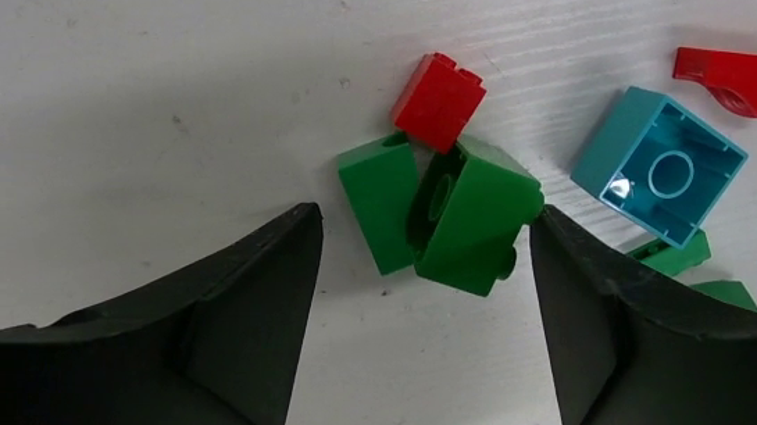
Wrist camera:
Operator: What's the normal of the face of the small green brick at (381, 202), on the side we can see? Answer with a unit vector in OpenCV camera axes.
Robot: [-0.01, 0.33, -0.94]
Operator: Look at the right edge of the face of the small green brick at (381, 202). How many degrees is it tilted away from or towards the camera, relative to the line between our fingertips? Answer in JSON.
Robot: {"direction": "away", "degrees": 6}
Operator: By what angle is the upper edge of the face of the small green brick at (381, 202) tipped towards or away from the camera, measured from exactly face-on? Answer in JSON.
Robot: {"direction": "towards", "degrees": 18}
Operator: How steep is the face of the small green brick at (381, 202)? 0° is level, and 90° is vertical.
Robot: 3 degrees
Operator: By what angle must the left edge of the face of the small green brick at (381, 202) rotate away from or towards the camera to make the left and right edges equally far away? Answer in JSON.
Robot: {"turn": "none", "degrees": 0}
